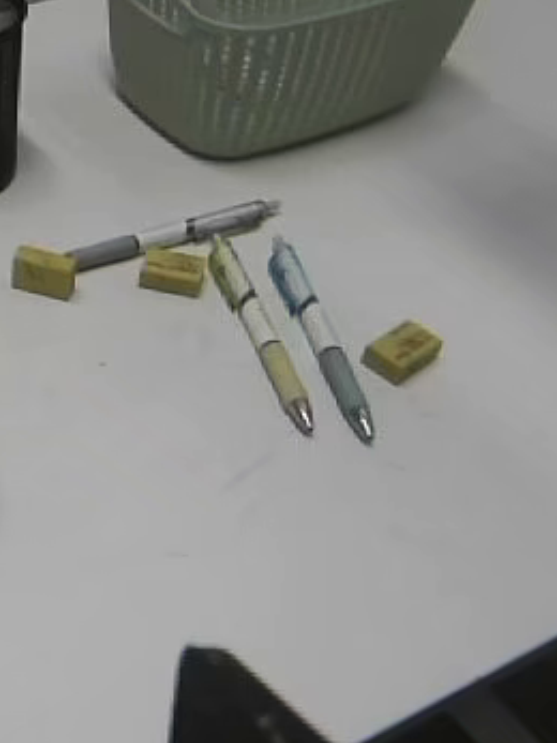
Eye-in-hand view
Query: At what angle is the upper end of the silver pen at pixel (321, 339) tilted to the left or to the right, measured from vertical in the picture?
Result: Left by 27 degrees
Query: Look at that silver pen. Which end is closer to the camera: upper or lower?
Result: Lower
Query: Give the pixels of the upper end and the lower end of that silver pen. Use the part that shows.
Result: (270, 239) and (374, 441)
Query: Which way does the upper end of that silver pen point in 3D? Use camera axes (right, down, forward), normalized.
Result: [-0.30, -0.69, 0.66]
